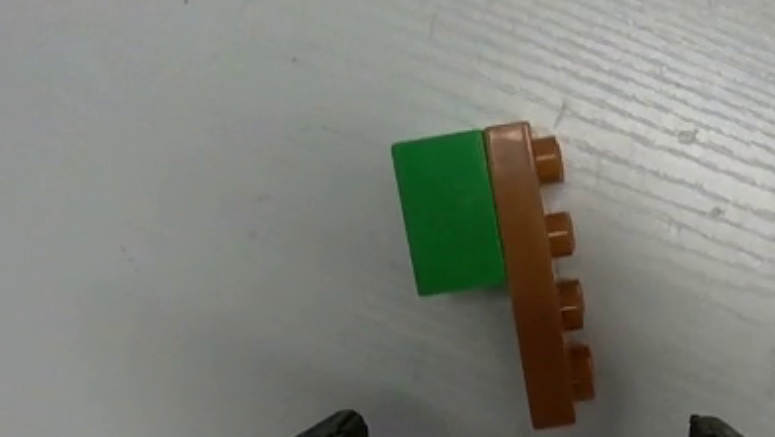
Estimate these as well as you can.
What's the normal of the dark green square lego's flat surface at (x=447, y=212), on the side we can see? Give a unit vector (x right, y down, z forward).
[-0.27, 0.04, -0.96]

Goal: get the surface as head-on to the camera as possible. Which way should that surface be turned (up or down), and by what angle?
Turn it up by 2°.

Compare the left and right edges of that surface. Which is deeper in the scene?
Left.

